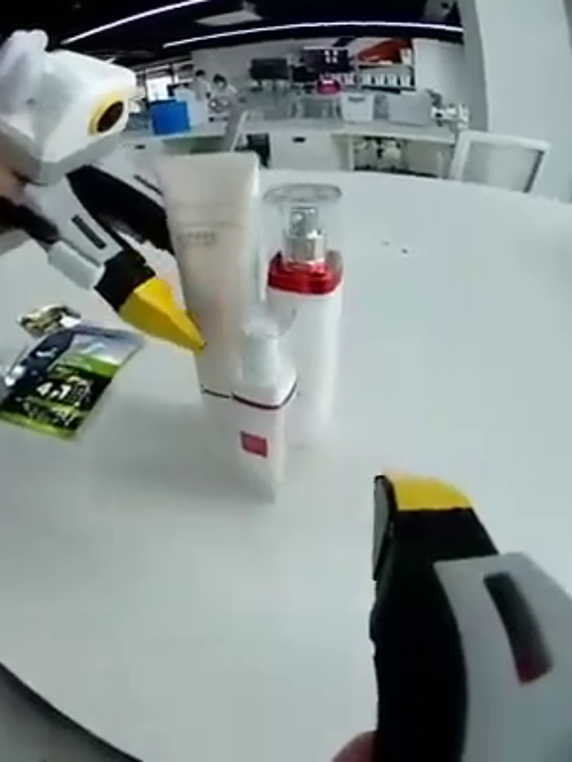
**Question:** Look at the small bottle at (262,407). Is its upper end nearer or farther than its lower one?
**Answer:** Nearer

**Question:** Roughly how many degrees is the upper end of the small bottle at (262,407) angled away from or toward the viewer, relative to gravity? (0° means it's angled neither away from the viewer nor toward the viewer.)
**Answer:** Away by 7°

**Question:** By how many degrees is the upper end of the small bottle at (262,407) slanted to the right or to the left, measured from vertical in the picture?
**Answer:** 0°

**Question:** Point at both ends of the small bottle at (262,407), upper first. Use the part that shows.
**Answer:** (260,315) and (260,499)

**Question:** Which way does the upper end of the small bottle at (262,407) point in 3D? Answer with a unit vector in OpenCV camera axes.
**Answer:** (0.01, -0.84, -0.55)

